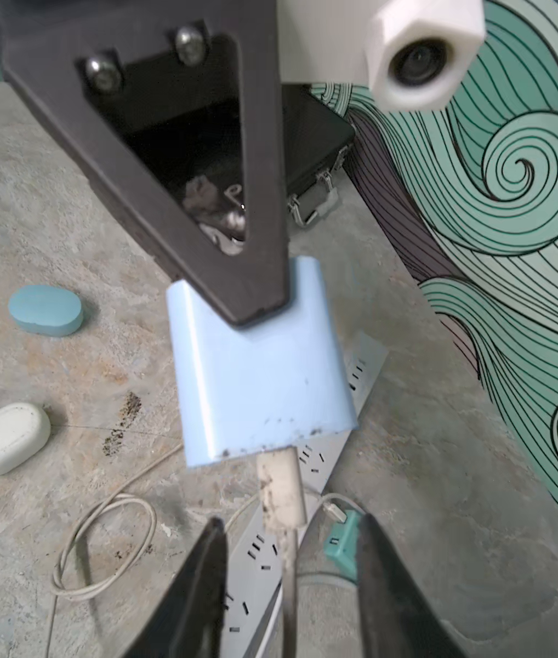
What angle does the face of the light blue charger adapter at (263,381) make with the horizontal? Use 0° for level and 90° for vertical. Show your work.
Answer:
Normal (right, down, forward): x=0.17, y=-0.18, z=-0.97
Up: x=0.30, y=-0.51, z=-0.81
Result: 22 degrees
